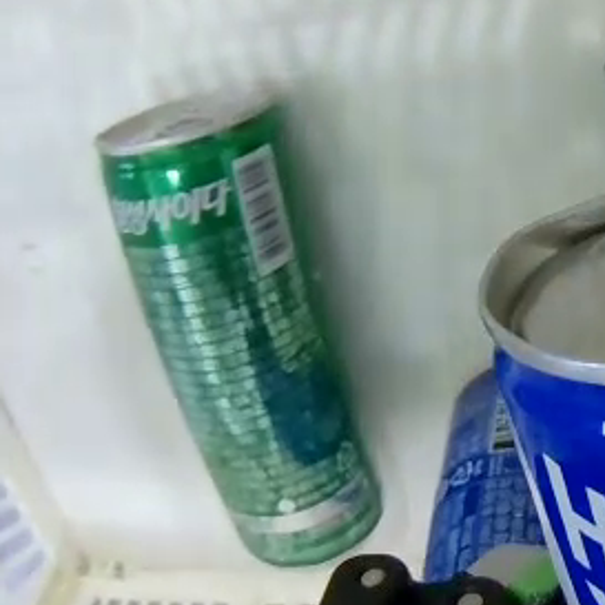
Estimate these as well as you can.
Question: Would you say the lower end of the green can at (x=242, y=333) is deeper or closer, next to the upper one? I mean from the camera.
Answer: deeper

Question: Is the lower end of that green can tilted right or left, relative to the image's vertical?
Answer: right

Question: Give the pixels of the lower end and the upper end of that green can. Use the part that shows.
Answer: (x=329, y=558) and (x=182, y=99)

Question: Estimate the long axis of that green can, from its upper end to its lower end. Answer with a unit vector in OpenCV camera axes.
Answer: x=0.25, y=0.88, z=0.40

